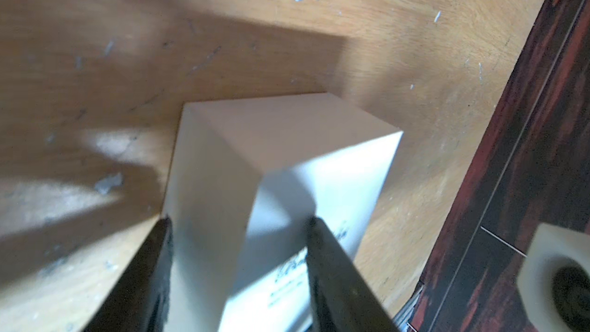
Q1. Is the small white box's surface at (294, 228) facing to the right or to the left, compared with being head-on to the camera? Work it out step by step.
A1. Normal (right, down, forward): (0.71, 0.51, -0.48)
Result: to the right

